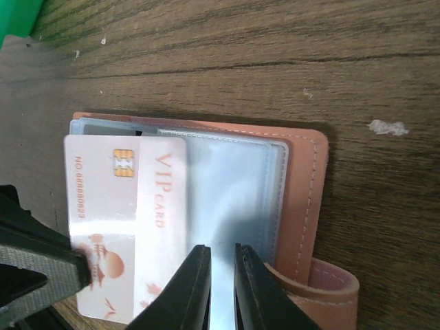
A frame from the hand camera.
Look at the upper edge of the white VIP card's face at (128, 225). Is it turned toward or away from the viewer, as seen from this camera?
toward
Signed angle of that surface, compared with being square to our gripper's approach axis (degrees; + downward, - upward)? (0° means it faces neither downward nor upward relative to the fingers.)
-16
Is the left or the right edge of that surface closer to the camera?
right
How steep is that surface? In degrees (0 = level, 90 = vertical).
25°
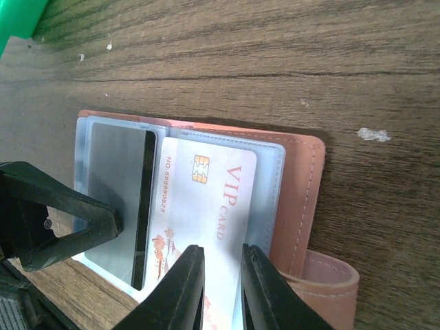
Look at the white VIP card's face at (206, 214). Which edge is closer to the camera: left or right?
right
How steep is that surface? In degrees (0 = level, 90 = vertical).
2°
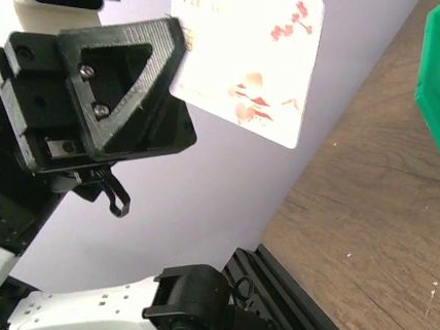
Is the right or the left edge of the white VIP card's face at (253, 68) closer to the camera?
right
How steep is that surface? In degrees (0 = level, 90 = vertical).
49°
